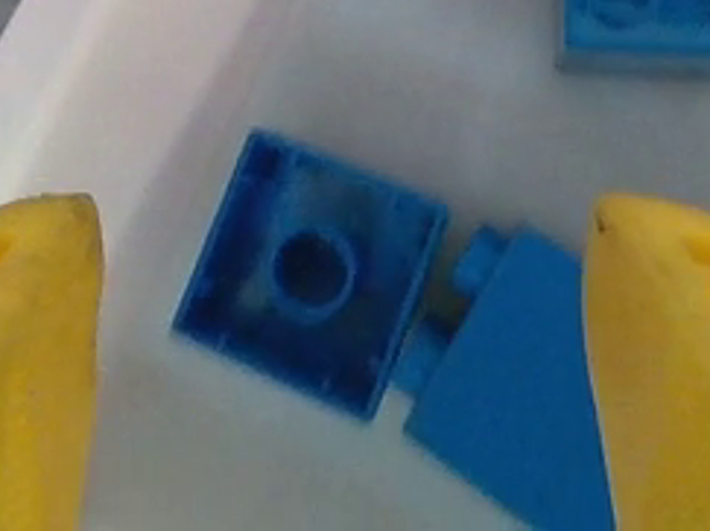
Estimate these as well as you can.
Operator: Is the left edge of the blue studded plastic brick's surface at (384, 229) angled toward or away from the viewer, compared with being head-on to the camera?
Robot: away
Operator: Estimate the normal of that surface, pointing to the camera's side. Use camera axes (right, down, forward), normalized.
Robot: (-0.16, 0.06, -0.98)
